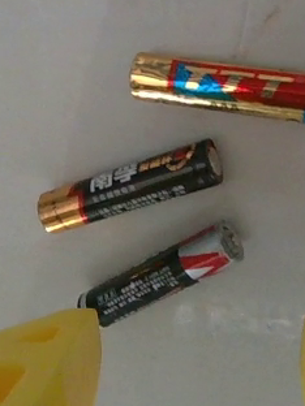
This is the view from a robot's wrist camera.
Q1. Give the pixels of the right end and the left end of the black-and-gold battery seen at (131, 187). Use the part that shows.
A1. (220, 160) and (38, 216)

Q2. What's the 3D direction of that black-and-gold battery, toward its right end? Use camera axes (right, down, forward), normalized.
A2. [0.88, -0.26, -0.40]

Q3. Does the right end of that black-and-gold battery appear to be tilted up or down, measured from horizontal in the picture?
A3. Up

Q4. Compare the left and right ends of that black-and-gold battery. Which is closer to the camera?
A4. The right end

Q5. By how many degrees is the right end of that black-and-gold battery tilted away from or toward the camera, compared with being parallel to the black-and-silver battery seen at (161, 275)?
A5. 1 degree away from the camera

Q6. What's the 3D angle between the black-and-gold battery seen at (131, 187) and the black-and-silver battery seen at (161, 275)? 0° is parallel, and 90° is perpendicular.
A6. 13 degrees

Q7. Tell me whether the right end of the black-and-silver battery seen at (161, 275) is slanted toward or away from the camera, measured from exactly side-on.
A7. Toward the camera

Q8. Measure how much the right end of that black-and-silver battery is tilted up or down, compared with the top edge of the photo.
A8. 28 degrees up

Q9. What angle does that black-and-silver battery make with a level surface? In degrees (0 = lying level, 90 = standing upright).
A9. 1 degree

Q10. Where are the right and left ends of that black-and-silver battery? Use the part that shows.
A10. (237, 235) and (82, 316)

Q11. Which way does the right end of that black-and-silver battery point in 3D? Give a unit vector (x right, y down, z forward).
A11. [0.78, -0.46, -0.43]

